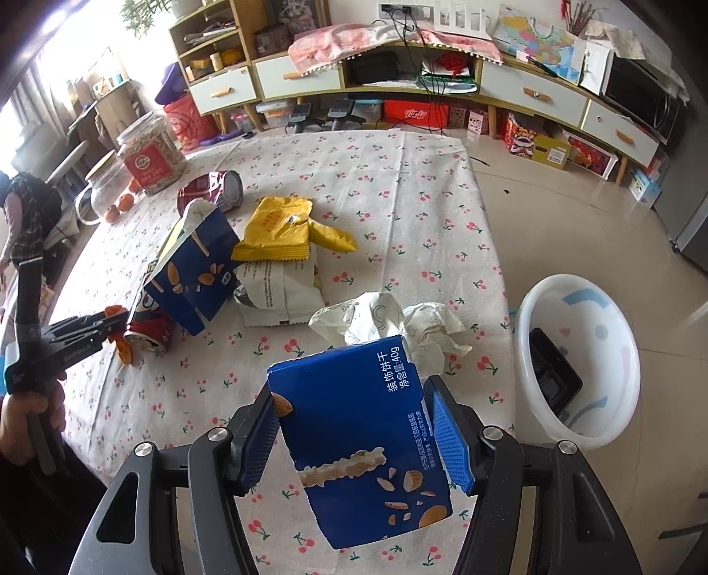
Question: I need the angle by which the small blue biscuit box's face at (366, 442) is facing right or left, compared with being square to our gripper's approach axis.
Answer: 2 deg right

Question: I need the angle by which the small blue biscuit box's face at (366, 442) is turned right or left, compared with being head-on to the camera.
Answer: 4 deg right

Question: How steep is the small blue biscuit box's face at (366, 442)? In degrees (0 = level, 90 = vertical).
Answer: 15 deg

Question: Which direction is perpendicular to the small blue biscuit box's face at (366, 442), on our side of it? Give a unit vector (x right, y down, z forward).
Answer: x=0.03, y=-0.31, z=-0.95

